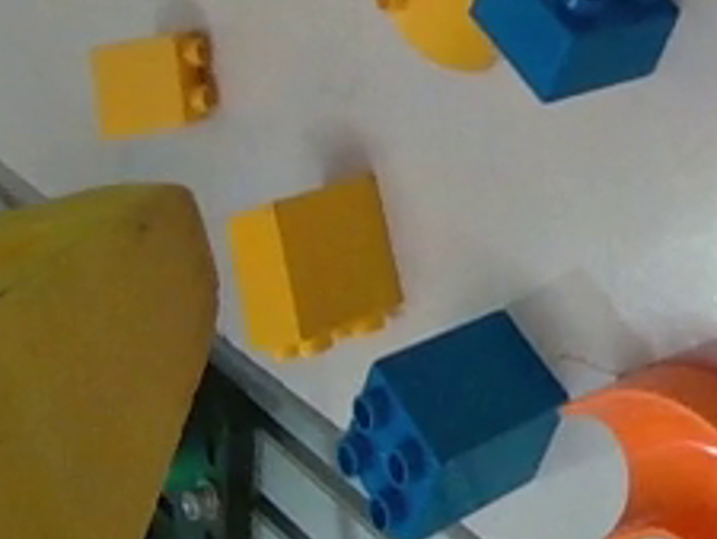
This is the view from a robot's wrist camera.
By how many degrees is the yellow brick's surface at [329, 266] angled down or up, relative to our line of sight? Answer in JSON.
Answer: {"direction": "up", "degrees": 7}
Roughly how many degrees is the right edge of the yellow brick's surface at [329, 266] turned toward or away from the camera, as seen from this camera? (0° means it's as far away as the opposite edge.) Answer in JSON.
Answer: {"direction": "away", "degrees": 22}
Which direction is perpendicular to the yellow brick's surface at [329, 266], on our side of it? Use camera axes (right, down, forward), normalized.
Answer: [0.39, -0.11, -0.91]
